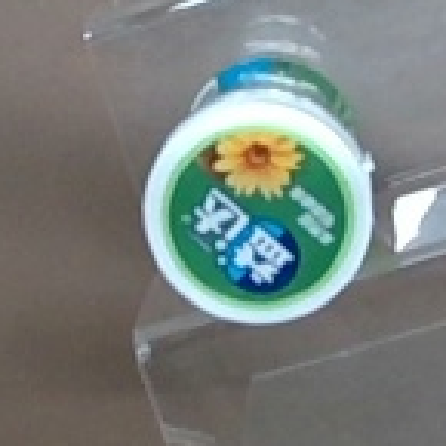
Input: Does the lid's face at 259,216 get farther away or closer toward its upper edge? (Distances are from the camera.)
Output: Closer.
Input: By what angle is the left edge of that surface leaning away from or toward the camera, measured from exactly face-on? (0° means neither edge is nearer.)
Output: 3° away.
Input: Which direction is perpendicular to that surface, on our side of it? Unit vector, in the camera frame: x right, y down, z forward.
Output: (-0.08, 0.28, -0.96)
